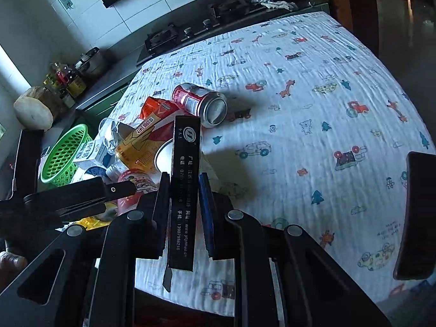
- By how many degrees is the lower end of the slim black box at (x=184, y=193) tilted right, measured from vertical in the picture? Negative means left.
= -3
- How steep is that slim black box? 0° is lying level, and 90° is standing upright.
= 30 deg
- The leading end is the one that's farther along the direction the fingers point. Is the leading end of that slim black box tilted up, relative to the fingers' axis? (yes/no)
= yes
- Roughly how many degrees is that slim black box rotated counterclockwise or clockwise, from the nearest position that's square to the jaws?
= clockwise by 3 deg
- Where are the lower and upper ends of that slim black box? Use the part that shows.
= (x=180, y=270) and (x=188, y=116)
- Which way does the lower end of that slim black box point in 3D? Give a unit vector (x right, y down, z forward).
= [-0.02, 1.00, -0.04]
